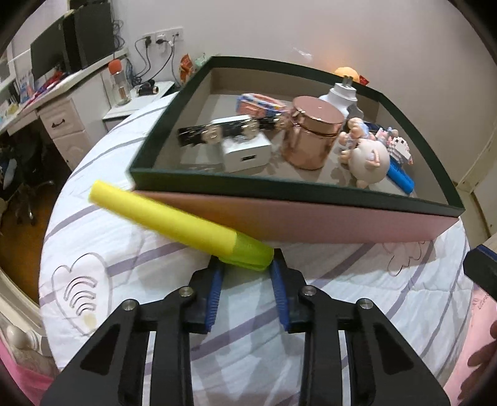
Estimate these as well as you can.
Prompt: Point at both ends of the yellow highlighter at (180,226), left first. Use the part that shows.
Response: (92,186) and (272,260)

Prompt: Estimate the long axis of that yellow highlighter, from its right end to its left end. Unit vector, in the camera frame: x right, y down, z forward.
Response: (-0.87, -0.39, -0.31)

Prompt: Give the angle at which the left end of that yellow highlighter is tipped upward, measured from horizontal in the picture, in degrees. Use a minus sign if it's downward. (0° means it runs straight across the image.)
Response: 22

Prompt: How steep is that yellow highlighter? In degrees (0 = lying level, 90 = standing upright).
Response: 22 degrees

